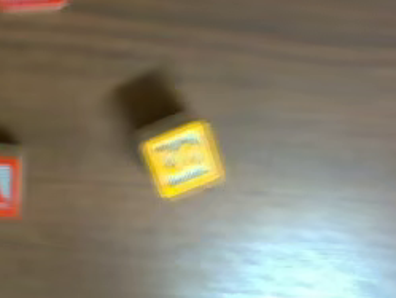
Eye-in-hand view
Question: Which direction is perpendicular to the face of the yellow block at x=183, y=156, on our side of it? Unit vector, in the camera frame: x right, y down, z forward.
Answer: x=0.23, y=0.20, z=-0.95

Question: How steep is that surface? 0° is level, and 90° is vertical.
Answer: 1 degree

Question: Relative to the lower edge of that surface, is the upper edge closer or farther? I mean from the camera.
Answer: closer

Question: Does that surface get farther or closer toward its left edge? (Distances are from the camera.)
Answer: closer

